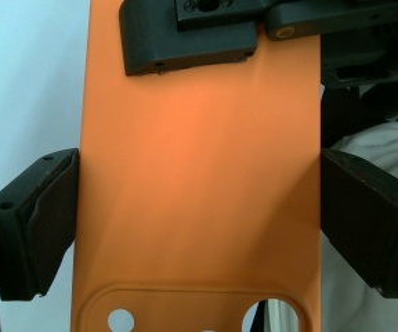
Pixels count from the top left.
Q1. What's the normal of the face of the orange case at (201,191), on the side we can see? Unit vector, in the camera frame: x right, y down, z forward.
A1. (0.08, -0.12, -0.99)

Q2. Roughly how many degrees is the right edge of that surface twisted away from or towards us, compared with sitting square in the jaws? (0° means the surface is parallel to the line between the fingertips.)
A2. 1 deg away from us.

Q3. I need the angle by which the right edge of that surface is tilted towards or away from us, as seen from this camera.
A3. 5 deg away from us.

